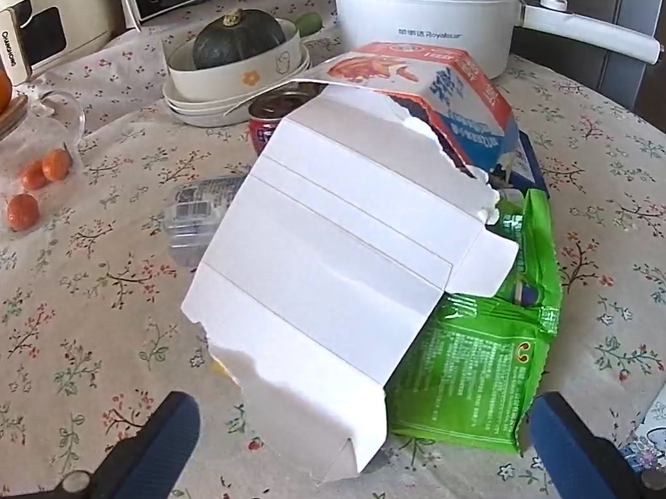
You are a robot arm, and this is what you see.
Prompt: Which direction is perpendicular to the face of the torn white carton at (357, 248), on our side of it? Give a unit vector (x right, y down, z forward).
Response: [-0.20, -0.20, -0.96]

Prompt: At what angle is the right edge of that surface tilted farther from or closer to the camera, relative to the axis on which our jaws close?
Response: Closer to the camera by 8 deg.

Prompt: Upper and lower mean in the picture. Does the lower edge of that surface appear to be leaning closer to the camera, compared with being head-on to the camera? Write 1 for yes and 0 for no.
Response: 1

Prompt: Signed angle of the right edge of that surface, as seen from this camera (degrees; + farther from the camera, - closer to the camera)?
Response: -9

